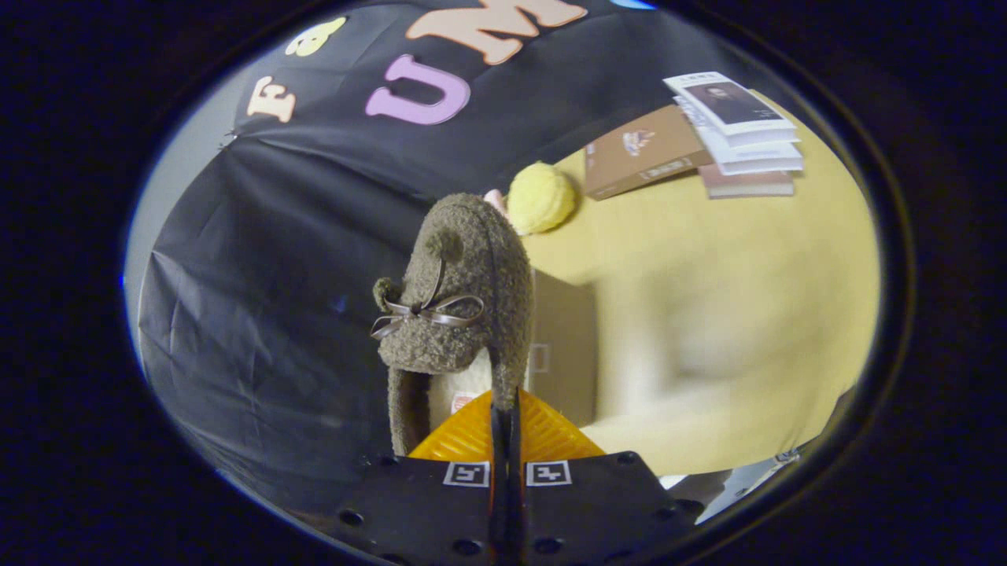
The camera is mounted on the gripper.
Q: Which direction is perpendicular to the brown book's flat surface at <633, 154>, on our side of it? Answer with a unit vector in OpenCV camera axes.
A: x=-0.85, y=-0.27, z=-0.45
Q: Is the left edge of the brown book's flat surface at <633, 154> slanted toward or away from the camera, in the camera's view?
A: Away from the camera.
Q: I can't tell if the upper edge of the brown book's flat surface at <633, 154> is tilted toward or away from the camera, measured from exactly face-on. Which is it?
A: Away from the camera.
